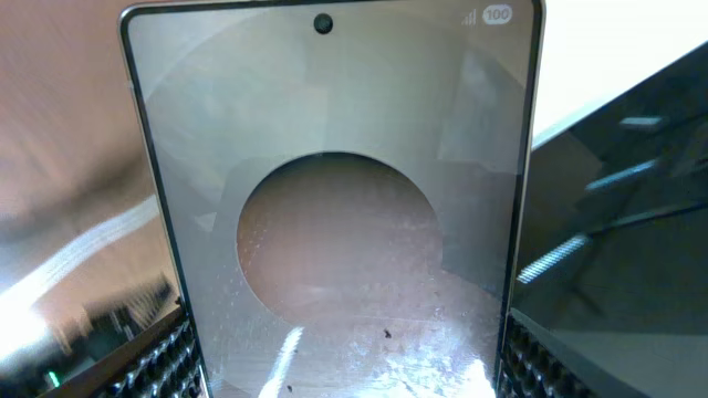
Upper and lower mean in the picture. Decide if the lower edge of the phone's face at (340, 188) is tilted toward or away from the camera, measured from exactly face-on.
Away from the camera.
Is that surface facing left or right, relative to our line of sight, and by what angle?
Left by 3°.
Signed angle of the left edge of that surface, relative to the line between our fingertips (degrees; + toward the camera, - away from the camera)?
0
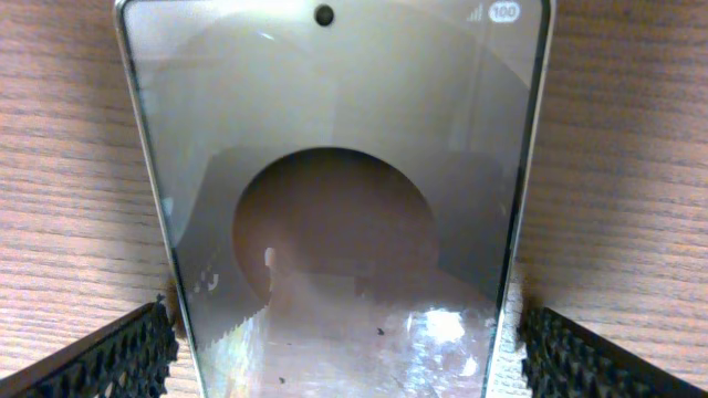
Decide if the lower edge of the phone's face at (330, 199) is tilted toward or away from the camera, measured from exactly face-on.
Away from the camera.
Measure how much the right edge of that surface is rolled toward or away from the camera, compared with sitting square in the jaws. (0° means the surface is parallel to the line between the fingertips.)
Toward the camera by 1°.
